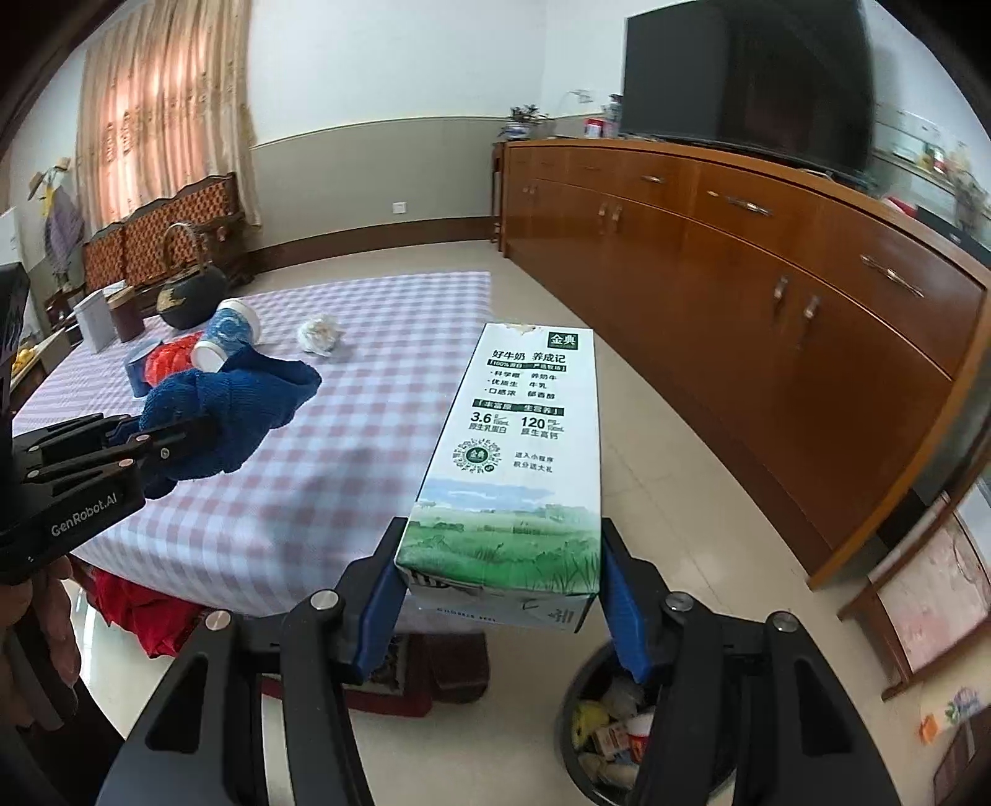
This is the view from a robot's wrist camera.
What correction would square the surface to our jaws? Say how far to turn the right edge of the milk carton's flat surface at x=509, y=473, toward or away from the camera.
turn it 1 degree away from the camera
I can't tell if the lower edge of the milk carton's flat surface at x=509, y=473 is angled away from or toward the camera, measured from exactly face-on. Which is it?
toward
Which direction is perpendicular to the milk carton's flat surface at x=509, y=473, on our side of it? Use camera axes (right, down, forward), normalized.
[-0.02, -0.73, -0.69]
